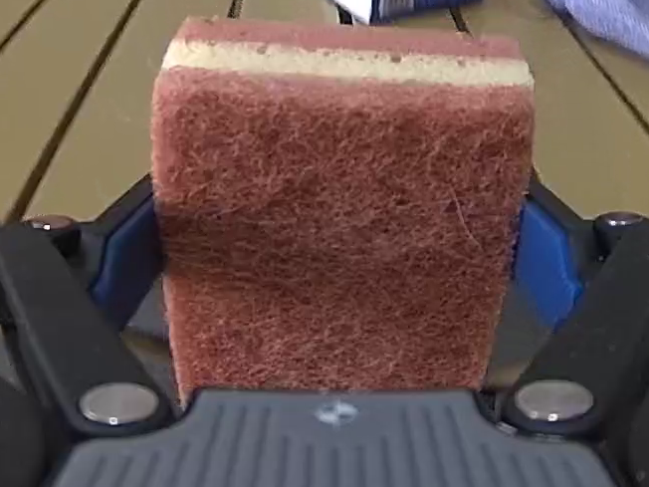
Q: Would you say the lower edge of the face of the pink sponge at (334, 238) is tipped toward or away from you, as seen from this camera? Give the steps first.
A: Normal (right, down, forward): [-0.03, 0.53, -0.85]
Result: Away
